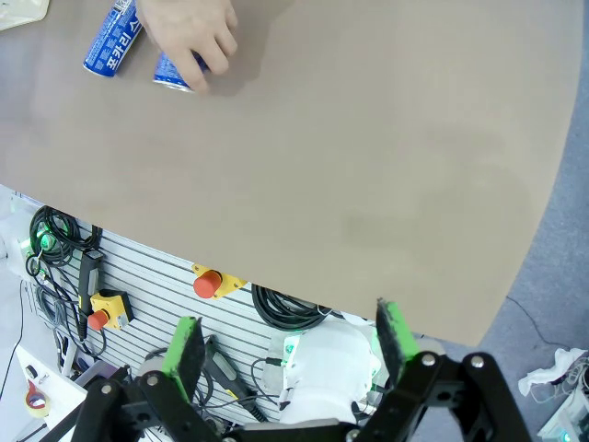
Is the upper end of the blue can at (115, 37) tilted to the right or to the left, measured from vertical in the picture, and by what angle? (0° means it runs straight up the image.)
28° right.
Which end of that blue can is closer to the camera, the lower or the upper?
Upper.
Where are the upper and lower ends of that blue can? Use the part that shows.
(136, 1) and (97, 74)
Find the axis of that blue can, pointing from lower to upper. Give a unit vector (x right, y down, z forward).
[0.60, -0.70, -0.38]
